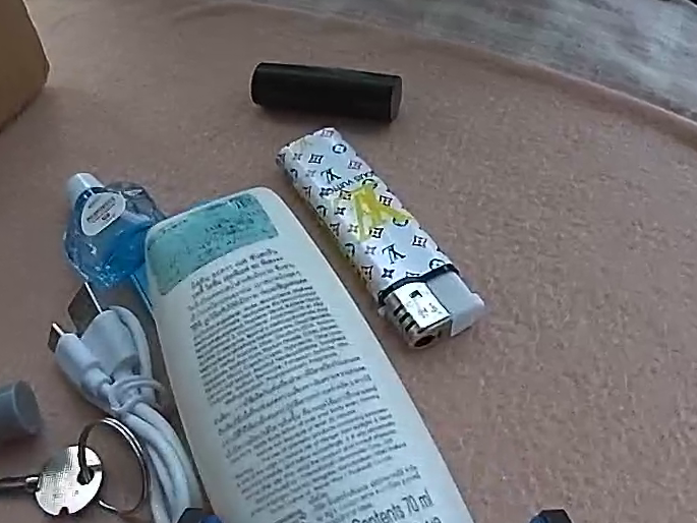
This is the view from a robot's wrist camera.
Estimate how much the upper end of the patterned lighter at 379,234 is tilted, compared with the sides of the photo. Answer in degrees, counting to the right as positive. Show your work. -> Ends: upper 301,133; lower 455,337
Result: -37
